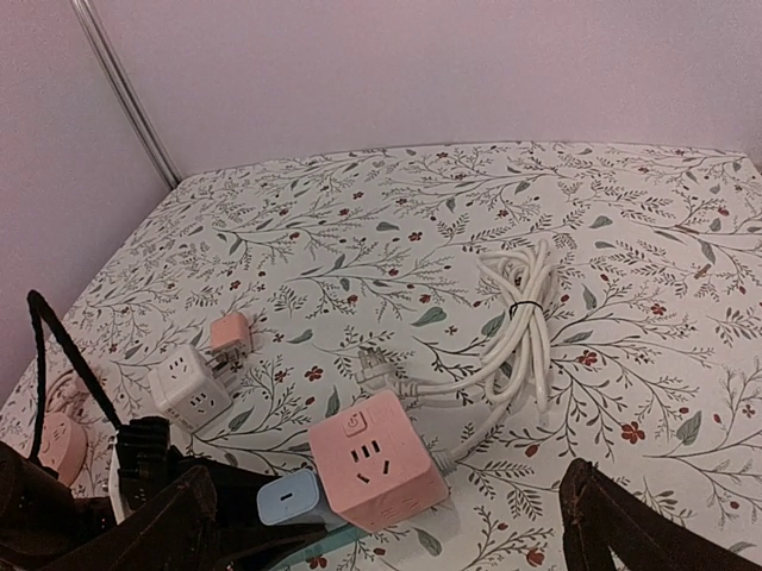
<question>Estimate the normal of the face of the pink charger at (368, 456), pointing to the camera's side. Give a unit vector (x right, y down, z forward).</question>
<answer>[-0.29, -0.68, -0.68]</answer>
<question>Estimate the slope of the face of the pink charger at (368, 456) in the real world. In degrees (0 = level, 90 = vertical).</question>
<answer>2 degrees</answer>
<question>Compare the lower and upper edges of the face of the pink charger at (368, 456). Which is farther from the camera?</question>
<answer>the upper edge</answer>
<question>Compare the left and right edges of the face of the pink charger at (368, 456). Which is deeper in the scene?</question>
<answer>the left edge</answer>
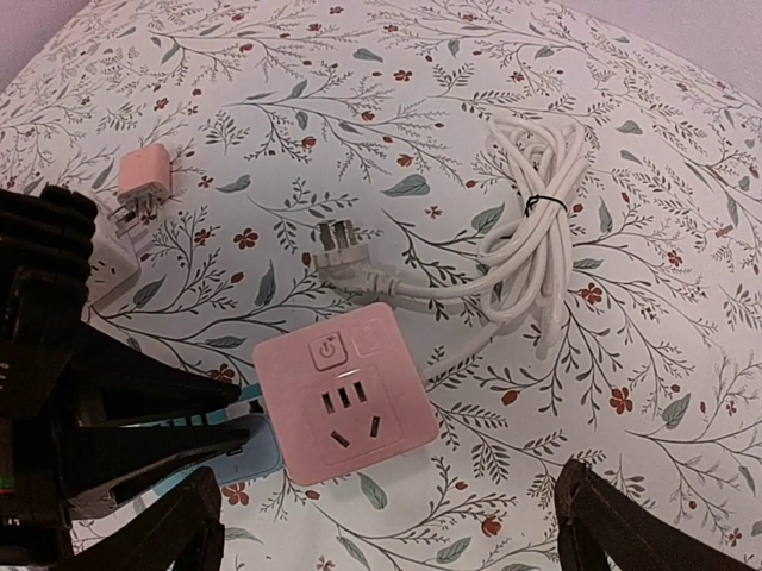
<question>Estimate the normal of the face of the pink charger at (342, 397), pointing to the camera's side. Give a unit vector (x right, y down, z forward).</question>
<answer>[-0.01, -0.37, -0.93]</answer>
